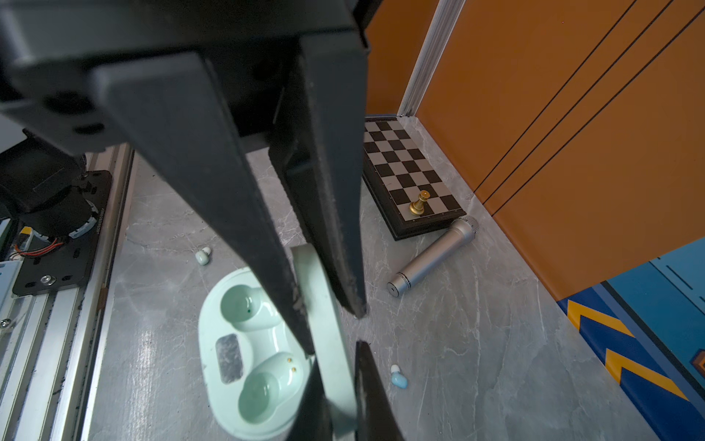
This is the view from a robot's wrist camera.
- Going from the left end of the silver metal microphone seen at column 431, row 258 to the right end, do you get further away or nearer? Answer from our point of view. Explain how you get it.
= Ends: right column 475, row 219; left column 390, row 294
Axis, left to right (right, down, forward): (0.76, -0.43, 0.48)
Result: Further away
